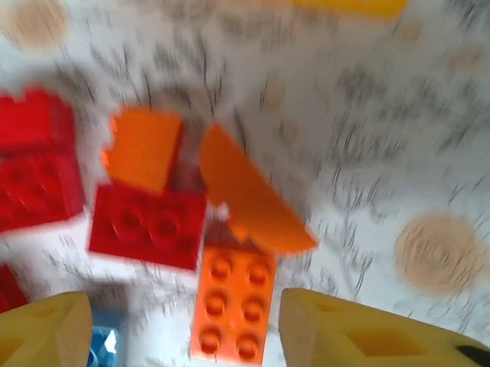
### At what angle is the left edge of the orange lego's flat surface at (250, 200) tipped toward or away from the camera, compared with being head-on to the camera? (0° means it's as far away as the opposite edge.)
toward the camera by 6 degrees

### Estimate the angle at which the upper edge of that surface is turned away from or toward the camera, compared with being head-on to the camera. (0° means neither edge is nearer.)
toward the camera by 8 degrees

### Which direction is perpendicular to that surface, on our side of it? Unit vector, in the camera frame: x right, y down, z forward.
(0.08, 0.10, -0.99)

